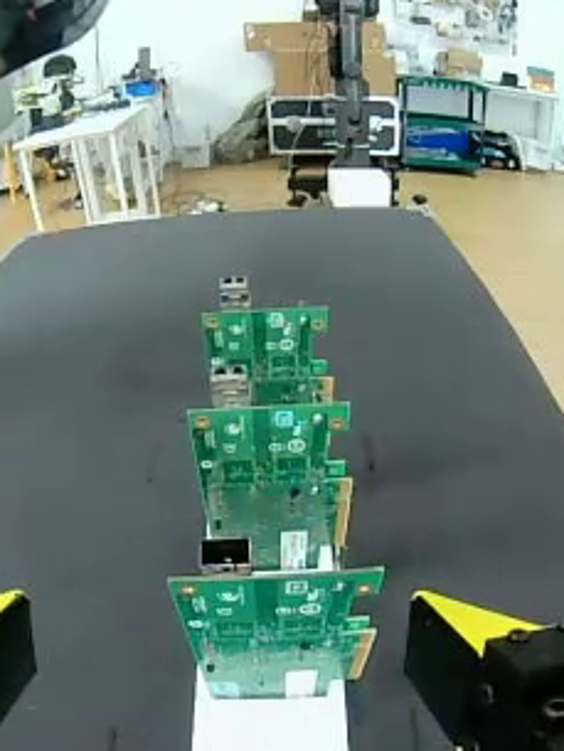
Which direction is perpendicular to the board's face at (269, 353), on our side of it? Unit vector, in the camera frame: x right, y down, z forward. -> (0.03, 0.60, -0.80)
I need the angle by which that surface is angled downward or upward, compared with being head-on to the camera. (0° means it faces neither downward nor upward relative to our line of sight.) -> downward by 34°
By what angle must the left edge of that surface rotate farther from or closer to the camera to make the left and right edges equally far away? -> turn it farther from the camera by 1°
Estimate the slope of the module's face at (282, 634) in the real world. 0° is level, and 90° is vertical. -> 89°
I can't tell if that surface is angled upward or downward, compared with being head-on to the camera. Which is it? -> downward
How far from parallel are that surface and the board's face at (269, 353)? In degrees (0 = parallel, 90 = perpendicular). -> 2°
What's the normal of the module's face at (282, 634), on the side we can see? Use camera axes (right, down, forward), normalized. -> (0.05, 0.62, -0.79)
